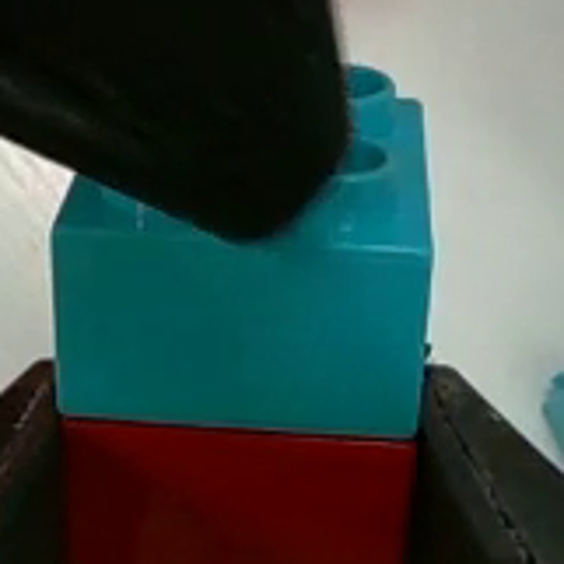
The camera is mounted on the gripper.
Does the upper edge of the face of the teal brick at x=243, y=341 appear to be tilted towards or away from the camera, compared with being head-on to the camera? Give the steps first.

Normal (right, down, forward): (-0.06, 0.50, -0.86)
Result: Towards

